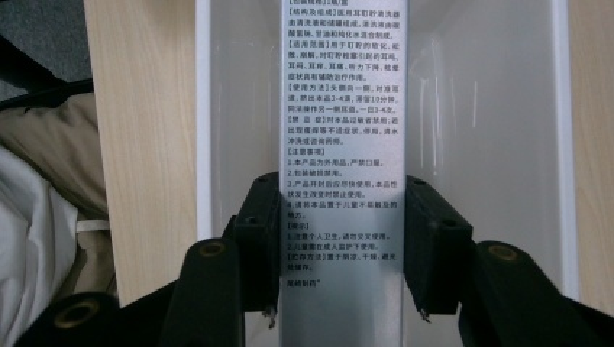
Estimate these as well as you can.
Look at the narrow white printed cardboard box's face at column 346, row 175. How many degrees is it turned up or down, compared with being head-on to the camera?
0°
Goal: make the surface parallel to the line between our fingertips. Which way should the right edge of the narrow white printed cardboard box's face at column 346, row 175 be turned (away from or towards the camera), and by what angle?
turn it 1° towards the camera
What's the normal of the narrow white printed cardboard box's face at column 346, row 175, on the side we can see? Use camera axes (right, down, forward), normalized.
(0.03, -0.01, -1.00)
